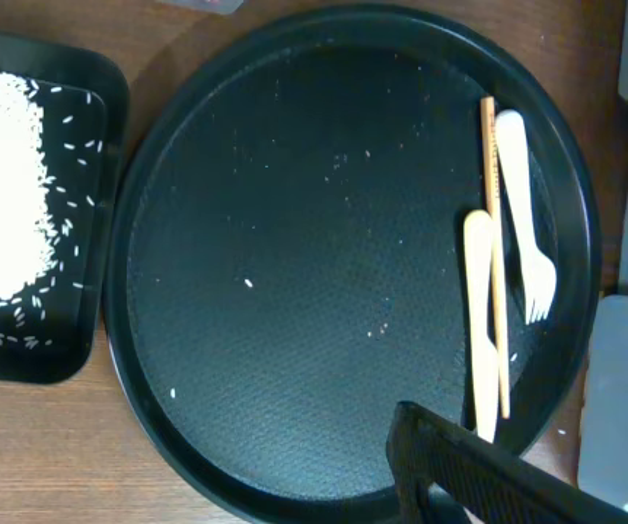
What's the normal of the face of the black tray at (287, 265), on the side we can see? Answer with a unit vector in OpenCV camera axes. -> [0.46, 0.07, -0.89]
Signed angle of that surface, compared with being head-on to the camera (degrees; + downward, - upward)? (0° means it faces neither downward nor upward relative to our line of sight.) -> 5
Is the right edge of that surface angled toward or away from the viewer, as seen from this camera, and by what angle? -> Away by 24 degrees
